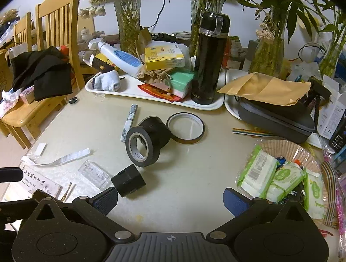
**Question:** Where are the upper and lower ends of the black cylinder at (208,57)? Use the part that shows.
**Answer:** (214,12) and (201,104)

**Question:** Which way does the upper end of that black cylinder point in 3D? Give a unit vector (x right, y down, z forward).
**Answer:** x=0.01, y=-0.65, z=-0.76

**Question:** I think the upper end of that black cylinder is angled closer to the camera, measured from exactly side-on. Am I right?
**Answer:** yes

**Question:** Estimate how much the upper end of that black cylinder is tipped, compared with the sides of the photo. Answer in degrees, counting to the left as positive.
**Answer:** -8

